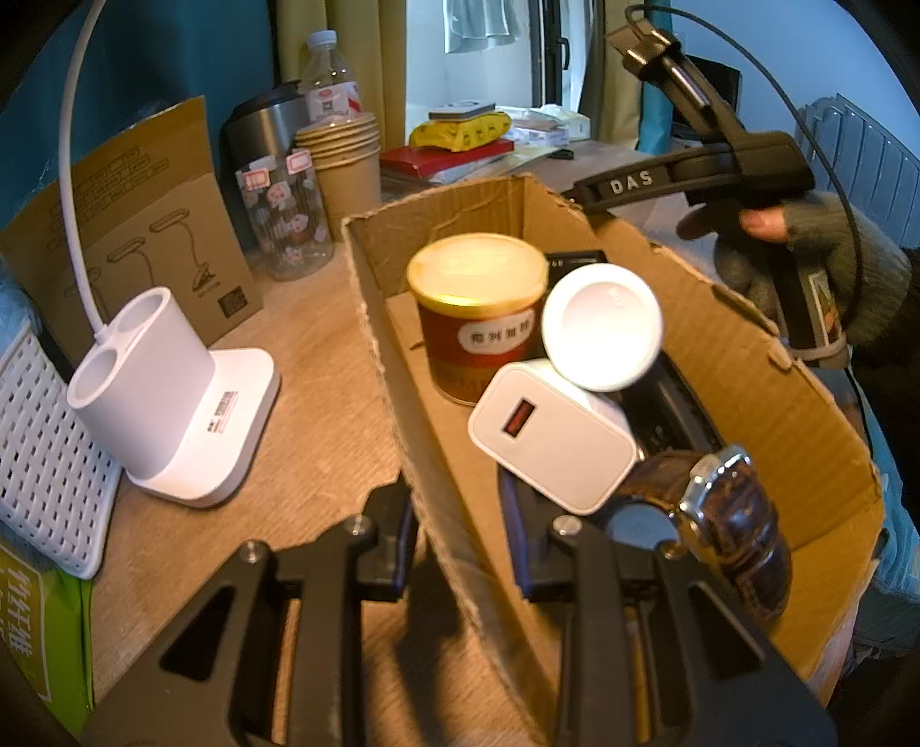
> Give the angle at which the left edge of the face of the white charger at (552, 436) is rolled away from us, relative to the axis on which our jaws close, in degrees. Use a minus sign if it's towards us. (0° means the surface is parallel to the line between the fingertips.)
26
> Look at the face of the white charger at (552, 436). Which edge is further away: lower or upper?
lower
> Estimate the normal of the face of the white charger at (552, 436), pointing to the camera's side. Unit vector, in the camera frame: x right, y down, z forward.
[-0.42, 0.12, -0.90]
